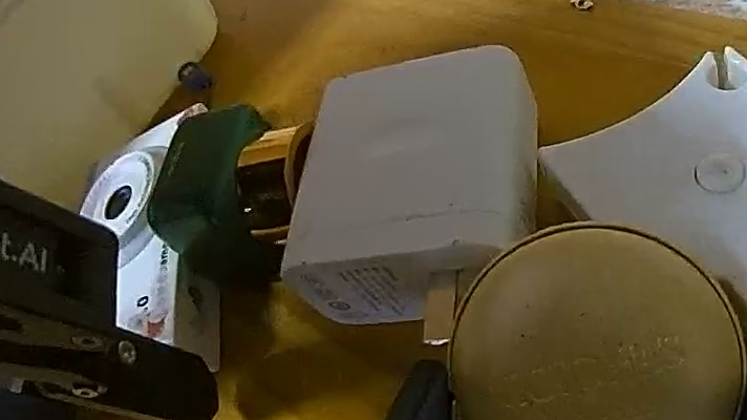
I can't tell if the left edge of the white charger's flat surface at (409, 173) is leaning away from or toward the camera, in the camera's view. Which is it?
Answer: away
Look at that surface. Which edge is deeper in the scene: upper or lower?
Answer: upper
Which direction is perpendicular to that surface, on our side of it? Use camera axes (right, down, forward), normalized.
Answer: (-0.43, -0.50, -0.75)
